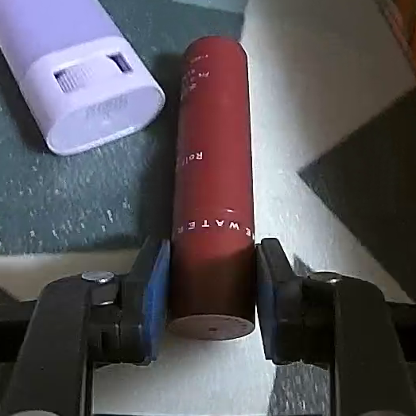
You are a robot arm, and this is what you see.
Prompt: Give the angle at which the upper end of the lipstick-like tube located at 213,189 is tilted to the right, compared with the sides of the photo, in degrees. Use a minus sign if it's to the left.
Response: 1

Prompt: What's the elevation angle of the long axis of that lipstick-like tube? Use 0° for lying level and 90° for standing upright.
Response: 9 degrees.

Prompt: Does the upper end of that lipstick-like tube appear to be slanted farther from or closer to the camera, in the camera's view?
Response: Farther.

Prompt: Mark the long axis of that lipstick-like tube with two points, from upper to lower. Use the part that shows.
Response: 214,36 and 211,340

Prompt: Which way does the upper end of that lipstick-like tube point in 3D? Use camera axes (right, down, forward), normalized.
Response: x=0.01, y=-0.78, z=0.63

